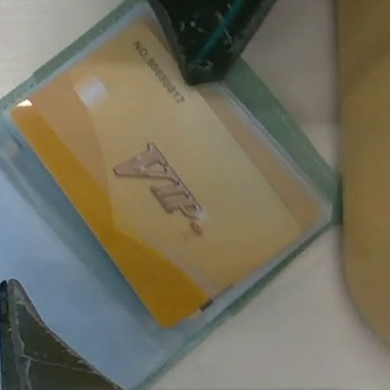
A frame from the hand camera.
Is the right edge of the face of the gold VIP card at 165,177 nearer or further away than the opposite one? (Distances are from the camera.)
further away
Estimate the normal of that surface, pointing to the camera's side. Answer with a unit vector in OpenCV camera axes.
(0.31, -0.20, -0.93)
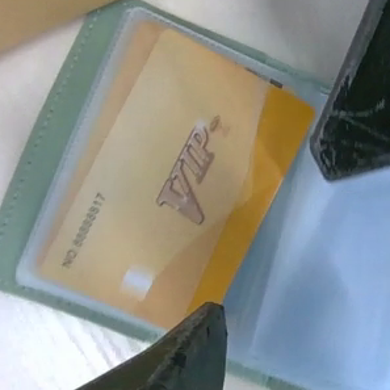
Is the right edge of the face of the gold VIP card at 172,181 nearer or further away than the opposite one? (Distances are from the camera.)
nearer
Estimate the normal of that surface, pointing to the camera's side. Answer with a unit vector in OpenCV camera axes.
(-0.12, -0.09, -0.99)
